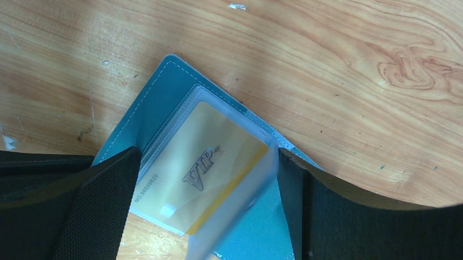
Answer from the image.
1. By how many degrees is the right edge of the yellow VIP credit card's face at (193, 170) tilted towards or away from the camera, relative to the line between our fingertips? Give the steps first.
Normal (right, down, forward): (0.15, 0.33, -0.93)
Line between the fingertips: (1.00, 0.00, 0.05)
Result: 6° away
